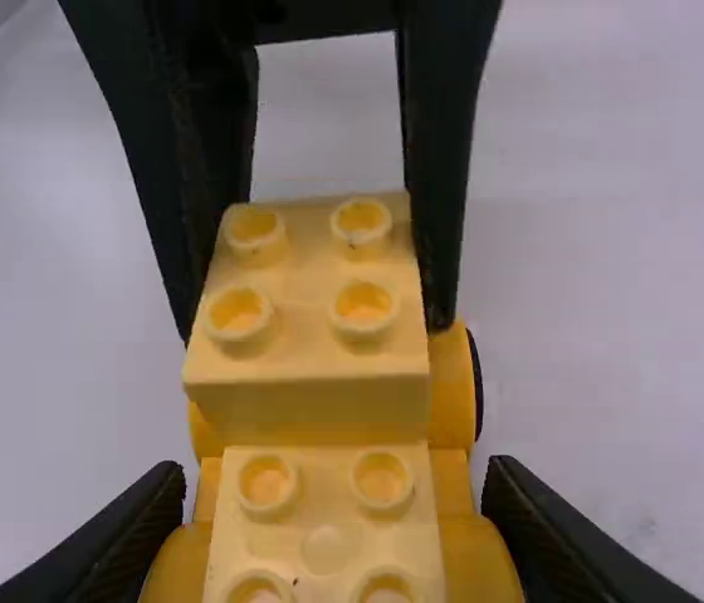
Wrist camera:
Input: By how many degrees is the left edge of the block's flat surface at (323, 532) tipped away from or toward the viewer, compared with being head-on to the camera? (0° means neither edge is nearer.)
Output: 7° away
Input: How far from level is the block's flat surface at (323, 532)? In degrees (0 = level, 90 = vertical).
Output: 3°
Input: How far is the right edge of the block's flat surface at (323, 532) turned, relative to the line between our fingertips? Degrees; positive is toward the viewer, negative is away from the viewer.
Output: 5
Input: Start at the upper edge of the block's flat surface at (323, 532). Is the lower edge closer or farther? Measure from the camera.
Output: closer
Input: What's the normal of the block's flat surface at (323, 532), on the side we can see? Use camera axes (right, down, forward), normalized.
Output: [-0.07, -0.62, -0.78]
